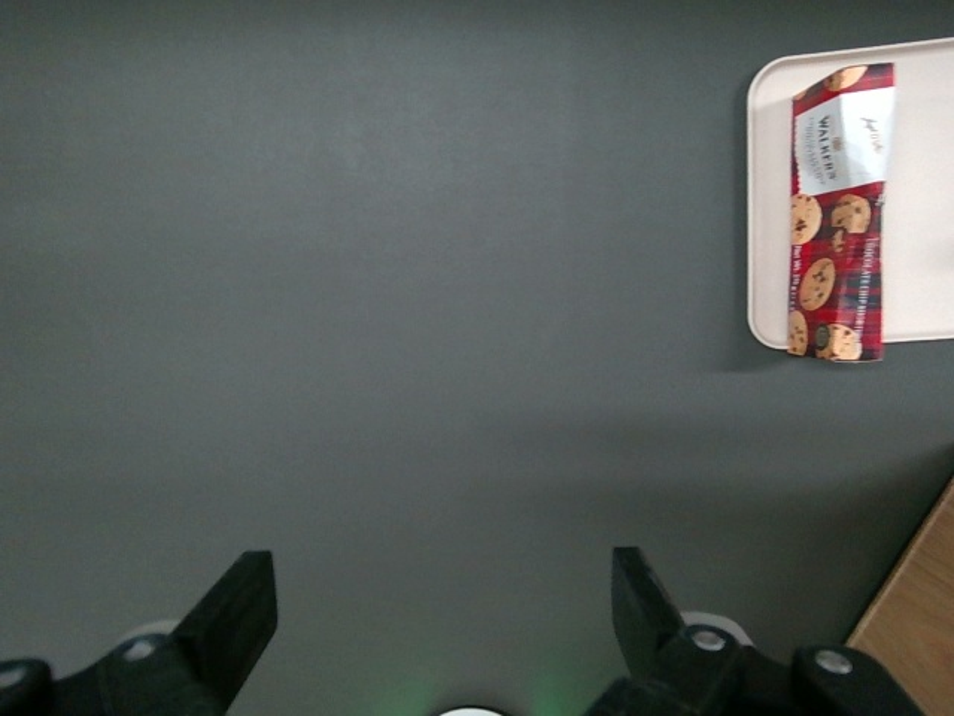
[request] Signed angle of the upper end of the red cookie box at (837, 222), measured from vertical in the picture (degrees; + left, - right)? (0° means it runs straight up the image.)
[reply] -2
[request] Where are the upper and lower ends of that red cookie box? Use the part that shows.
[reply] (843, 68) and (832, 361)
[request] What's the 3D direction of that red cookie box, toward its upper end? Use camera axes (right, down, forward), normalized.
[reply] [-0.09, -0.98, -0.19]
